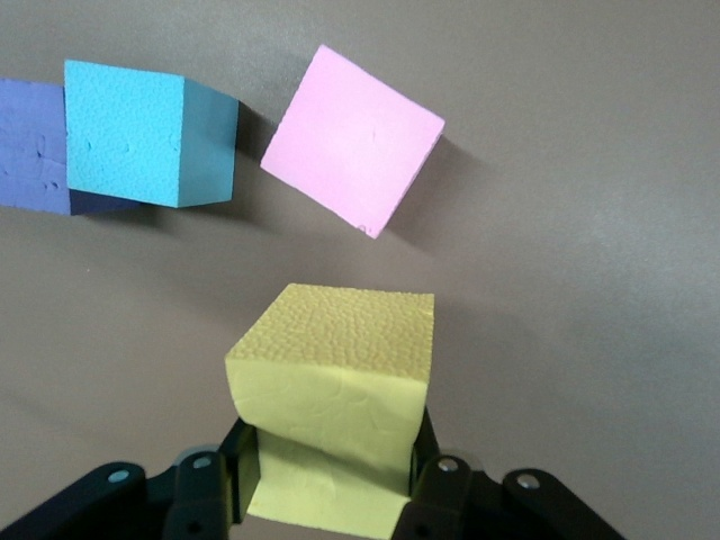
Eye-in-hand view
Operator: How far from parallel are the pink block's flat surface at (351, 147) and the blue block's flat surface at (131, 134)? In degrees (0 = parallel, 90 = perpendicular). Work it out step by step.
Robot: Normal (right, down, forward): (-0.12, 0.21, -0.97)
Other normal: (-0.14, 0.21, -0.97)
Result: 1°.
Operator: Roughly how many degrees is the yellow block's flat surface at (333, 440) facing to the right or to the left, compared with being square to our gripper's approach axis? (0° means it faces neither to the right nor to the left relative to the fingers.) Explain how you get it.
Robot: Normal (right, down, forward): (-0.17, 0.33, -0.93)
Fingers: (0.01, -0.08, 1.00)
Result: Left by 10°.
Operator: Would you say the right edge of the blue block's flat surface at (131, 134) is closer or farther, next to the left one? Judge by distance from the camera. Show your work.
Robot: Normal (right, down, forward): (-0.14, 0.21, -0.97)
Result: Closer.
